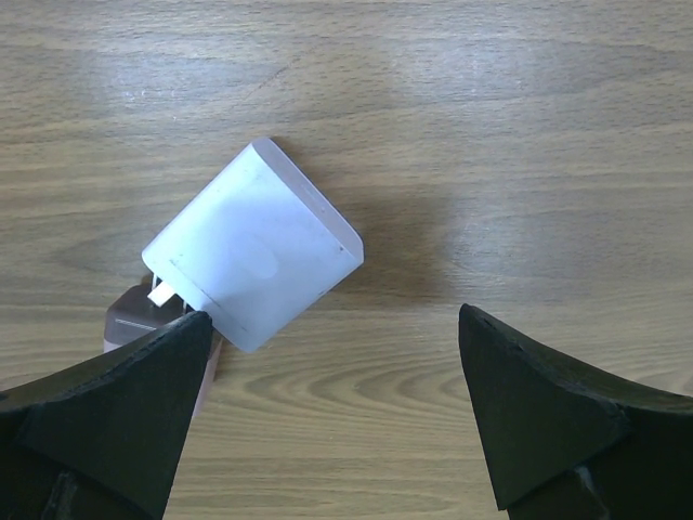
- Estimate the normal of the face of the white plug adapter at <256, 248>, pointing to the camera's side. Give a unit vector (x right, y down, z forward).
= x=-0.02, y=0.35, z=-0.94
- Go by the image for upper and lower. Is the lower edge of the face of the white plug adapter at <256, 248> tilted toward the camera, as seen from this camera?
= No.
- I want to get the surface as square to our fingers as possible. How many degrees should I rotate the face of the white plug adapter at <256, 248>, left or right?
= Turn it 1° right.
